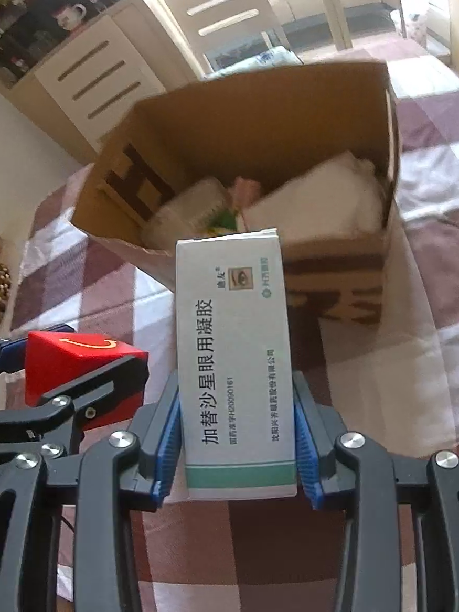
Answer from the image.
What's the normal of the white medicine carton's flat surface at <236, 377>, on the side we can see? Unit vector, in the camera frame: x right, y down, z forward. x=-0.08, y=-0.19, z=-0.98
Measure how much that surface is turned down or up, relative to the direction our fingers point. Up by 28°
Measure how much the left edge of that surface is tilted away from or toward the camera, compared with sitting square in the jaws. Away by 4°
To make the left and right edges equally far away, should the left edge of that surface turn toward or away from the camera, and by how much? Turn it toward the camera by 3°
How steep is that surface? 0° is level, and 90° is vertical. 21°
